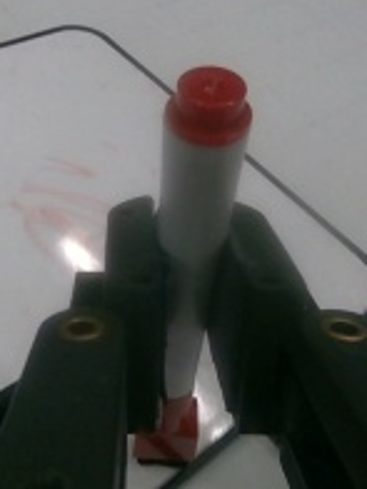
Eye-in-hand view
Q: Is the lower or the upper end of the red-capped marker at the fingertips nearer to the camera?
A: Upper.
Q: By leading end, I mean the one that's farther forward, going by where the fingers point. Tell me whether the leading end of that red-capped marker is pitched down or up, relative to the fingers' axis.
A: Down.
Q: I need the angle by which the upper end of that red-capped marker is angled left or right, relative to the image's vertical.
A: Right by 6 degrees.
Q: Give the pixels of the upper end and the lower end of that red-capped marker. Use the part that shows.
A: (212, 66) and (170, 464)
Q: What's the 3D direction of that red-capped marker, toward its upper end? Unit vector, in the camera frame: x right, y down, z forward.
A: x=0.07, y=-0.74, z=-0.66
